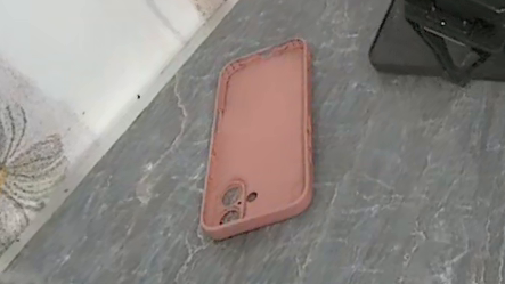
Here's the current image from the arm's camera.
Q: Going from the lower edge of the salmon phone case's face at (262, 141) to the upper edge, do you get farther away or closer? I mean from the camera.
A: Farther away.
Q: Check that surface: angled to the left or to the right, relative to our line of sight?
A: To the left.
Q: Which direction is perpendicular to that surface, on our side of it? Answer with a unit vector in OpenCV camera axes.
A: x=-0.44, y=-0.61, z=-0.66
